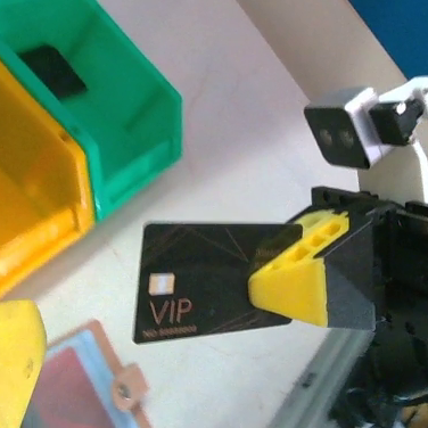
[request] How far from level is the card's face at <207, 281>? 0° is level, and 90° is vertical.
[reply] 35°
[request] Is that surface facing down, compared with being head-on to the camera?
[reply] yes
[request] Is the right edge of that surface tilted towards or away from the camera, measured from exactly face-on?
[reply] away from the camera
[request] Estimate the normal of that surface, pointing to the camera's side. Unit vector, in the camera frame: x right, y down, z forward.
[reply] x=0.43, y=0.14, z=-0.89
